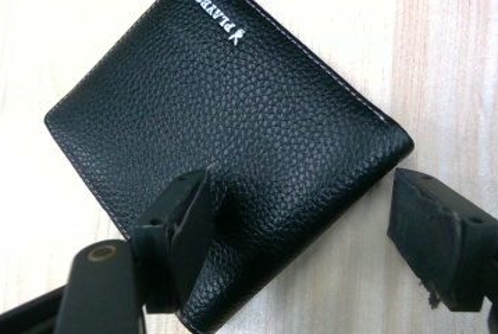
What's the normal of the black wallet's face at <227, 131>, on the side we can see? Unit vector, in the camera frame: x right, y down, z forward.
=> (-0.29, -0.11, -0.95)
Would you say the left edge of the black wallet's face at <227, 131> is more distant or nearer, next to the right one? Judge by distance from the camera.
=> more distant
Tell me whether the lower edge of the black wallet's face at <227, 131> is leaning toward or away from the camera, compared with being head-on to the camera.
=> toward the camera
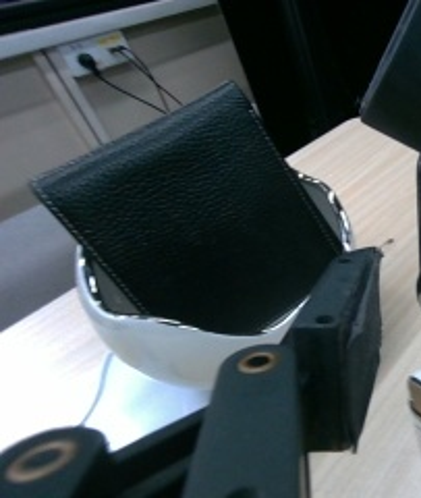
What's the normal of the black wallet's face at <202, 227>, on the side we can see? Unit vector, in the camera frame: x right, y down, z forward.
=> (0.08, 0.10, -0.99)
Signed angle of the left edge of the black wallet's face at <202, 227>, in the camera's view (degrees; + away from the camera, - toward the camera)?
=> -4
